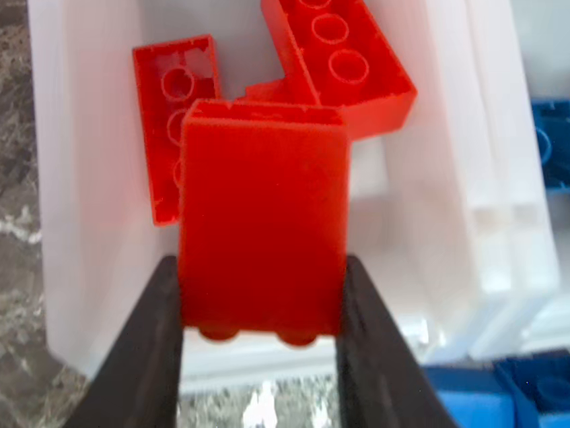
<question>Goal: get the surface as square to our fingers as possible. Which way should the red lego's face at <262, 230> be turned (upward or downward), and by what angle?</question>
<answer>turn it 24 degrees downward</answer>
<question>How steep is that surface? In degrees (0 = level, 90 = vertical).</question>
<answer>10 degrees</answer>
